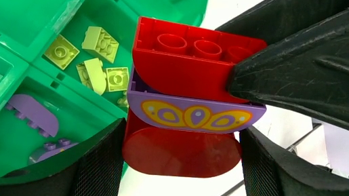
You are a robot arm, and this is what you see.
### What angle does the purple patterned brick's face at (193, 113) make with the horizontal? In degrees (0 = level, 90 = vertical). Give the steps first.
Normal (right, down, forward): [-0.04, 0.78, -0.62]
Up: [0.62, -0.02, -0.79]
Result: 63 degrees.

